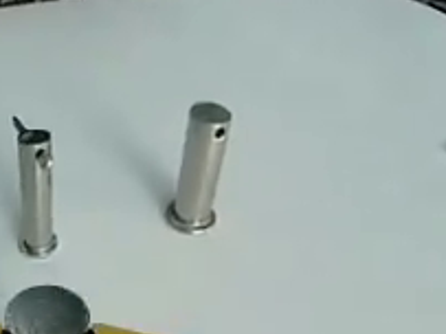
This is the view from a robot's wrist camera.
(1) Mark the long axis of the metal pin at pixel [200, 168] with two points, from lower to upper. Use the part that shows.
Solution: [186, 233] and [212, 103]
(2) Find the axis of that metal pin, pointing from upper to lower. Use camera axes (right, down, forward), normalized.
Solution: x=-0.19, y=0.81, z=0.56
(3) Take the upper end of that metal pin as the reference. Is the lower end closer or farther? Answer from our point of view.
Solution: Farther.
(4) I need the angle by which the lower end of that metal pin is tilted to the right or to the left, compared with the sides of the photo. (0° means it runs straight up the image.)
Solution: 11 degrees left.
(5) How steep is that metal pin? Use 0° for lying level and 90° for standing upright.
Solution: 90 degrees.
